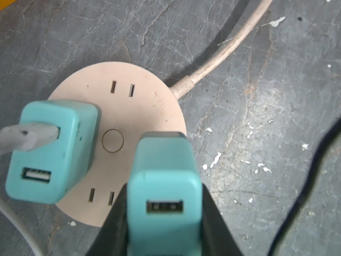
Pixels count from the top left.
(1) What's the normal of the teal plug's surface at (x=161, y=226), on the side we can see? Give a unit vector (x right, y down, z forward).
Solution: x=0.06, y=0.28, z=-0.96
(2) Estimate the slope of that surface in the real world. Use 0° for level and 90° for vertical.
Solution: 9°
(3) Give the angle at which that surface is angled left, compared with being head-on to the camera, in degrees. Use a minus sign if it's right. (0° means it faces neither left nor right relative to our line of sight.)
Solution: -1
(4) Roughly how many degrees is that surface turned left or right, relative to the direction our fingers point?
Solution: right by 1°
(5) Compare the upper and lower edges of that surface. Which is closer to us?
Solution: the upper edge
